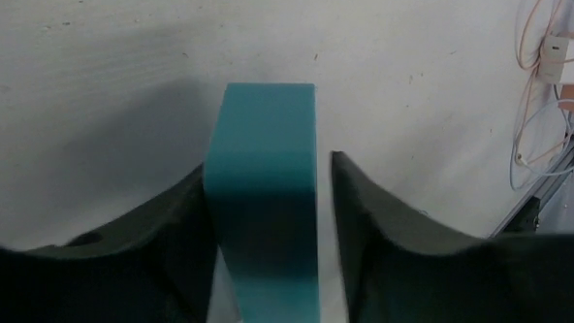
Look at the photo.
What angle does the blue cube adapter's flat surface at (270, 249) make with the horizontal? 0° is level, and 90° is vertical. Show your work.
Normal (right, down, forward): [-0.02, 0.70, -0.72]
Up: [0.63, 0.33, -0.70]
Result: 44°
